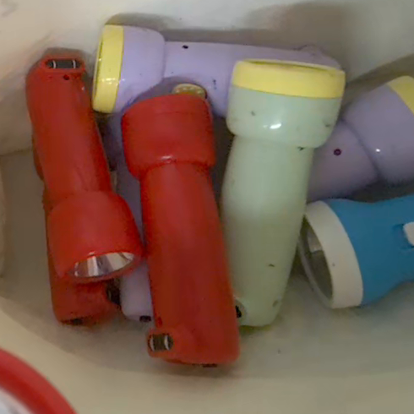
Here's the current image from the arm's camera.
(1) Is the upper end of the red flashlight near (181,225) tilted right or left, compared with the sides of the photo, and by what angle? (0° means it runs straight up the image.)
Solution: 8° left
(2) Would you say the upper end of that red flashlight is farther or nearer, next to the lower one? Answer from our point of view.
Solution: farther
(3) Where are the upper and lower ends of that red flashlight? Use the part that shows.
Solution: (163,94) and (201,364)
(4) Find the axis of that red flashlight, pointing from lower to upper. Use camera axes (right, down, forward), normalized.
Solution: [-0.13, -0.97, 0.18]
